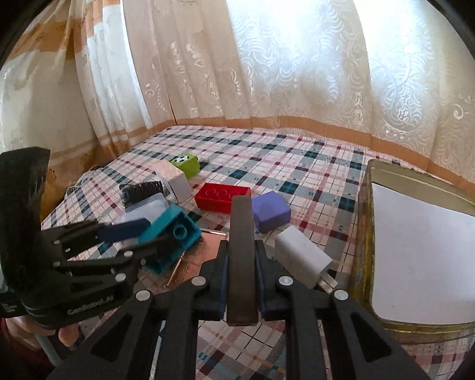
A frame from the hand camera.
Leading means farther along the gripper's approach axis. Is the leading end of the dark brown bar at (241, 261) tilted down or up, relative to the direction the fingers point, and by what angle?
25° up.
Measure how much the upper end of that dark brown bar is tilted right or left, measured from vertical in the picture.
0°.
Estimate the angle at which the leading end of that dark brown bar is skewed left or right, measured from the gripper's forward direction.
0°.
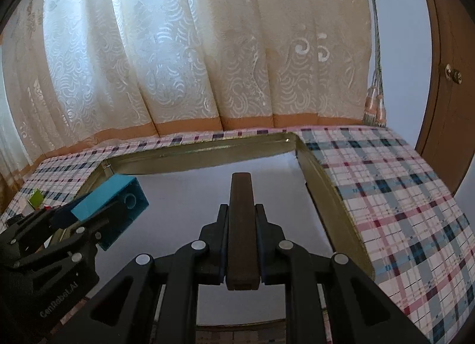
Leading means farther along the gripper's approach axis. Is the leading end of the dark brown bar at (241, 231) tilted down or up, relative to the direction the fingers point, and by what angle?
14° up.
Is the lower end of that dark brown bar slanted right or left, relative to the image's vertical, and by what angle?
1° right.
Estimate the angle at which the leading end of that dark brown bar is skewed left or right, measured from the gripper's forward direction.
0°.
